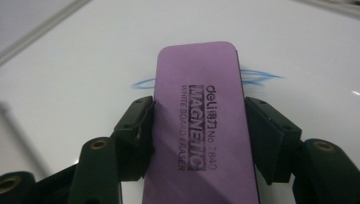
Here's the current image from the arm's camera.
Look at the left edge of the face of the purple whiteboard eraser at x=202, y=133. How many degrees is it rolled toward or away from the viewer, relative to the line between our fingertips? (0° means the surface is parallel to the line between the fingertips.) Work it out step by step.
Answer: Normal (right, down, forward): (-0.15, -0.42, -0.90)
Line between the fingertips: (1.00, 0.01, 0.01)
Result: Away from the viewer by 9°.
